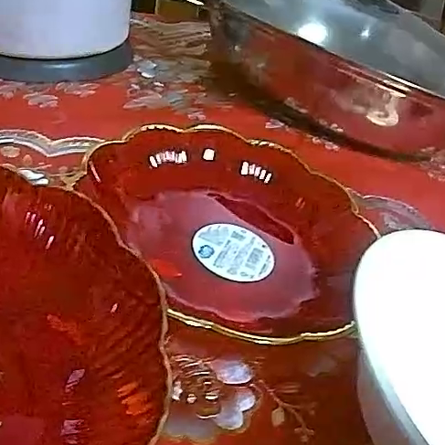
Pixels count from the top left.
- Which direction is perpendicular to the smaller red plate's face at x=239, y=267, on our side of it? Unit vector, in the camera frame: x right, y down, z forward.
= (0.23, -0.76, -0.61)
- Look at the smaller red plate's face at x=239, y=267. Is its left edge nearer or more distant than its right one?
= Nearer
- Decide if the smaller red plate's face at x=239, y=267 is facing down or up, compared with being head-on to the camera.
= Up
